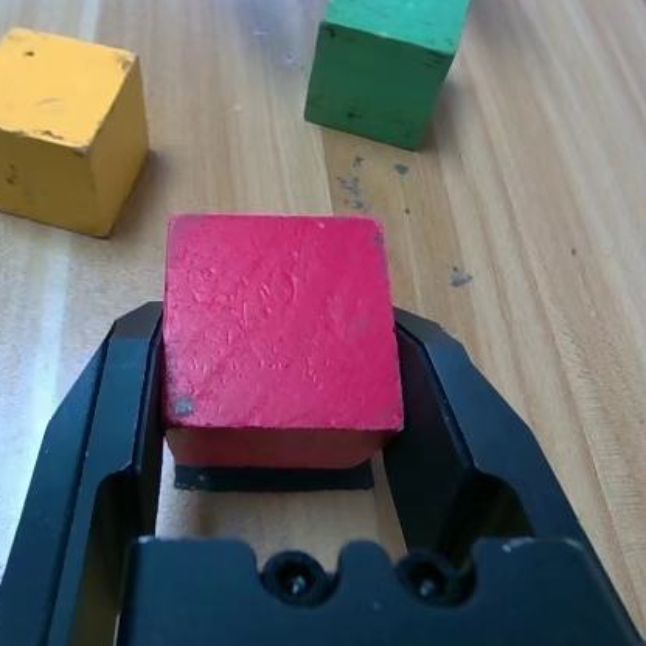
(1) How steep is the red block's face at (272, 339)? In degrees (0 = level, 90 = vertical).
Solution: 5 degrees
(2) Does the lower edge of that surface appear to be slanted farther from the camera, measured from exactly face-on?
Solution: No
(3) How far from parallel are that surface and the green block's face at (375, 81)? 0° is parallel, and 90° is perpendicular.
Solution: 80 degrees
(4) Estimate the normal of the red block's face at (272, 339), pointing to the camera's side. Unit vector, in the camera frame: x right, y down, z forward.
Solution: x=0.15, y=-0.39, z=-0.91
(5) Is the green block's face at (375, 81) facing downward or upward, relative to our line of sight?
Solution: Down
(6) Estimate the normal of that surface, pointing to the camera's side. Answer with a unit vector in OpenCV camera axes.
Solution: x=-0.23, y=0.79, z=-0.56
